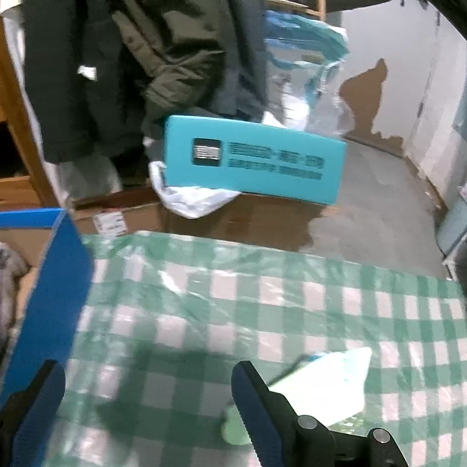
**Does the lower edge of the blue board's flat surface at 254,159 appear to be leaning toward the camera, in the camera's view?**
Nope.

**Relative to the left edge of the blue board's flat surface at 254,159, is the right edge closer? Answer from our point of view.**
Nope.

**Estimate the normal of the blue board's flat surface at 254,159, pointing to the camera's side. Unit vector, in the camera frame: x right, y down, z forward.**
[0.10, 0.48, -0.87]

